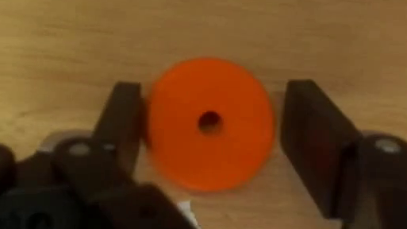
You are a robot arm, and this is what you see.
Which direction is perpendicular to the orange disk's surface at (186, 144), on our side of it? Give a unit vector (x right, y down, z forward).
(0.25, 0.02, -0.97)
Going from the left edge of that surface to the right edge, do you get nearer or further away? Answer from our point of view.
Further away
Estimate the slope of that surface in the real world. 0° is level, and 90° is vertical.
5 deg
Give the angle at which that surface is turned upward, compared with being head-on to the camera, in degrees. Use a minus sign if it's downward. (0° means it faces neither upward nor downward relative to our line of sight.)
-4
